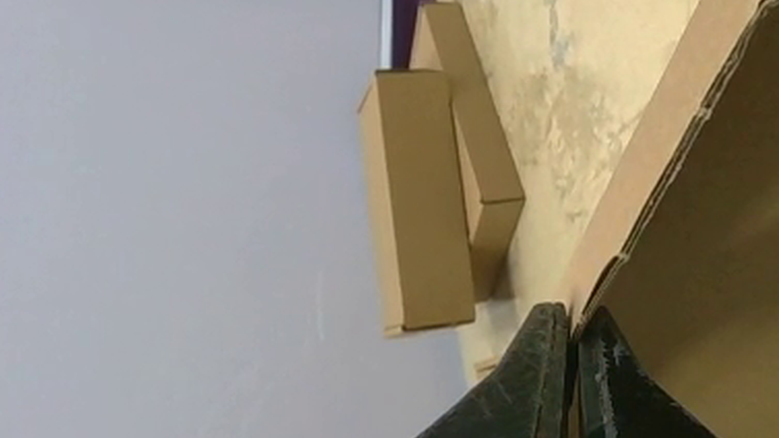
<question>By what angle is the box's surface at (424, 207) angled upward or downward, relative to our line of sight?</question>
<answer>Up by 11 deg.</answer>
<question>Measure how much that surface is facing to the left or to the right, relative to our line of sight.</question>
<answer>Right by 10 deg.</answer>
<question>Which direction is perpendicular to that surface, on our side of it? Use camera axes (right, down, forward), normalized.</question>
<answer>(0.14, -0.17, -0.98)</answer>
